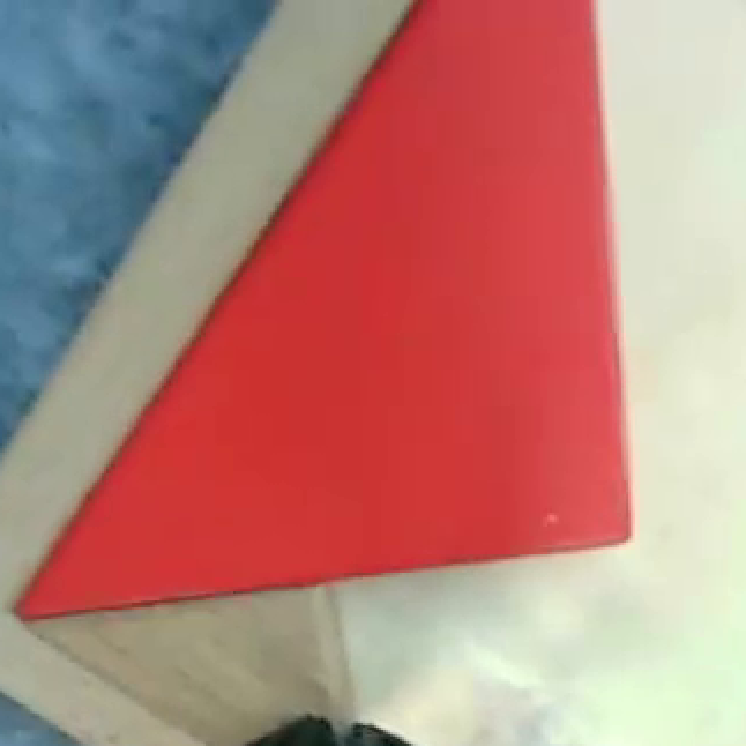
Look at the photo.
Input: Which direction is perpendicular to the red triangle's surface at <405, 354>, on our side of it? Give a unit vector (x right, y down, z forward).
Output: x=-0.02, y=0.21, z=-0.98
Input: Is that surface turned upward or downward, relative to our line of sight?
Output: down
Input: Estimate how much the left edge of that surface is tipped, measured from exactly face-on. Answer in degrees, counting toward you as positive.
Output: 0
